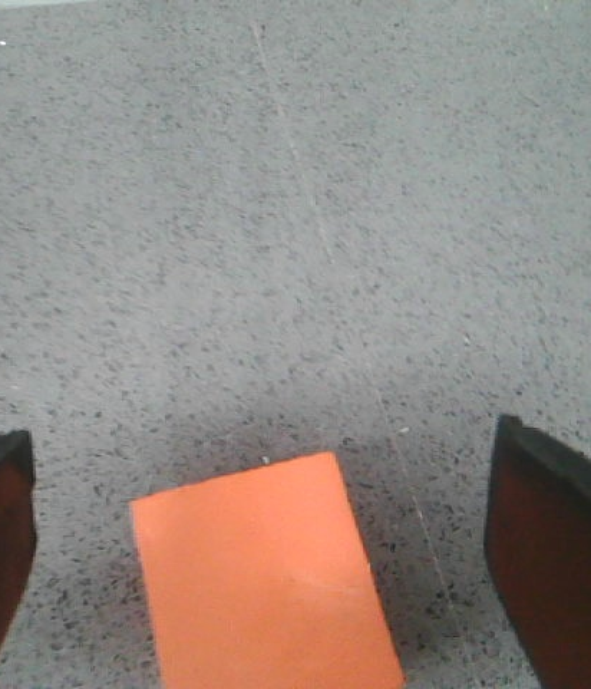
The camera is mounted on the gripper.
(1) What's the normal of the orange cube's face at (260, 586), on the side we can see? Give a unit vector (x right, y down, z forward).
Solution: [0.12, -0.49, -0.86]
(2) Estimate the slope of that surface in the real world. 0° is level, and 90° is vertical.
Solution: 1°
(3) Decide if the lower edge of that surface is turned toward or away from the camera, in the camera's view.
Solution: Toward
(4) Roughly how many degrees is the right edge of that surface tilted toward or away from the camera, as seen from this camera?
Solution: 5° away
